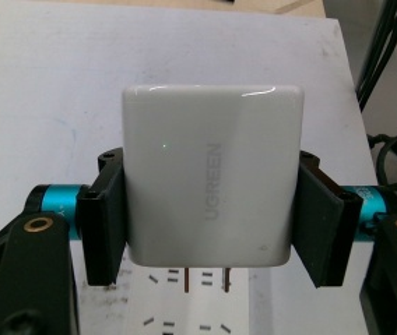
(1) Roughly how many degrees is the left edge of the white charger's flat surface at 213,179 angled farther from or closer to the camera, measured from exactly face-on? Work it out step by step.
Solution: Normal (right, down, forward): [0.04, 0.23, -0.97]
Result: closer by 5°
